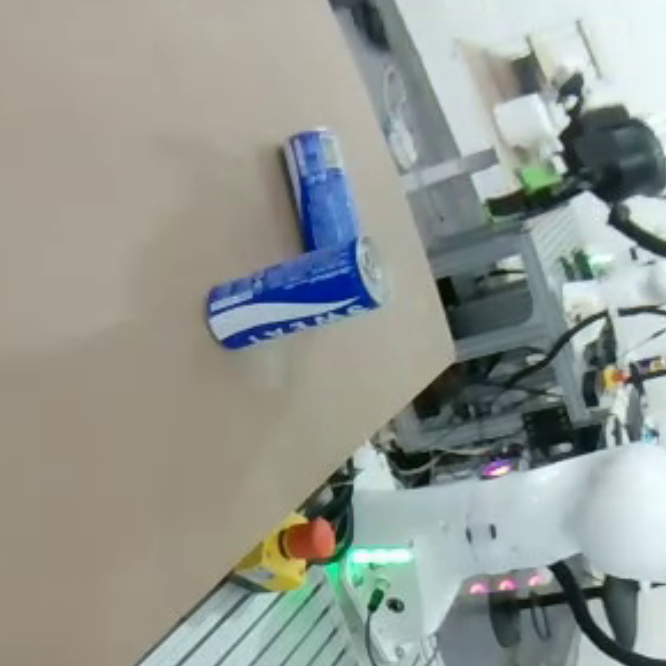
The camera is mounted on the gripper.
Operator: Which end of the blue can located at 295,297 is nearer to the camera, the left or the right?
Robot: right
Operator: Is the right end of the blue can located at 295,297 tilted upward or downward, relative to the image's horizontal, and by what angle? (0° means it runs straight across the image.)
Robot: up by 17 degrees
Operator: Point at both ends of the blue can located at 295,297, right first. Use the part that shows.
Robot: 382,272 and 208,324
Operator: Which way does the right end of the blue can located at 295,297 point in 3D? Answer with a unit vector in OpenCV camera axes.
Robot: (0.87, -0.24, -0.44)
